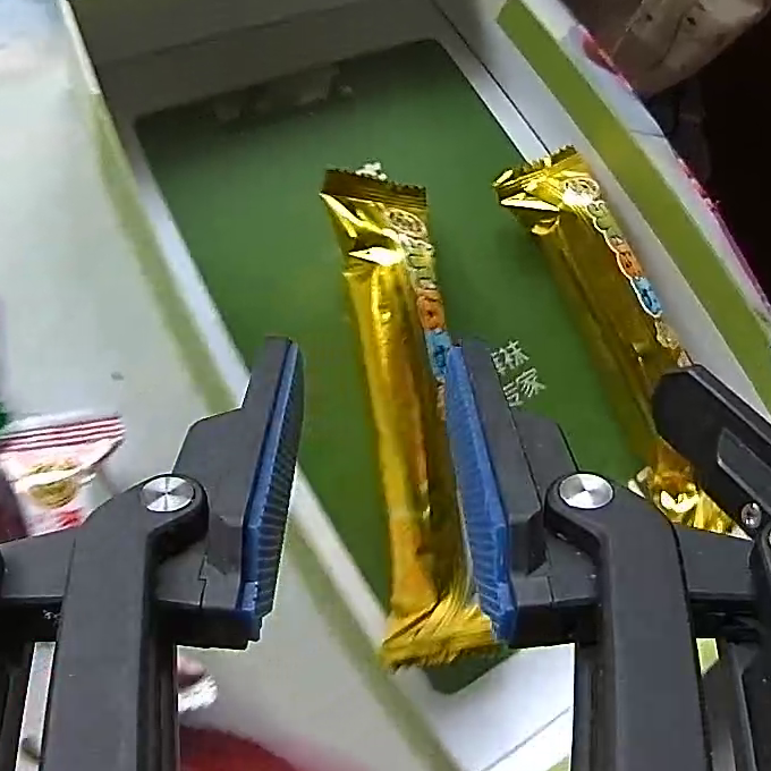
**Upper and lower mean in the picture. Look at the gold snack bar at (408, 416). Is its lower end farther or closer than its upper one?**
closer

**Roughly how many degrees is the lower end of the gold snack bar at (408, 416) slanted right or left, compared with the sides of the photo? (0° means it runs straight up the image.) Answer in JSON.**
{"direction": "right", "degrees": 7}

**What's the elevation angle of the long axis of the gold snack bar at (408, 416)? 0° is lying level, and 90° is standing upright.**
1 degree

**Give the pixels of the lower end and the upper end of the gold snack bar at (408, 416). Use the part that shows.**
(439, 664) and (375, 165)

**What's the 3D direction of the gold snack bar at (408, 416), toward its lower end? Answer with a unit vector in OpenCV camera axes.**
x=0.12, y=0.96, z=-0.24

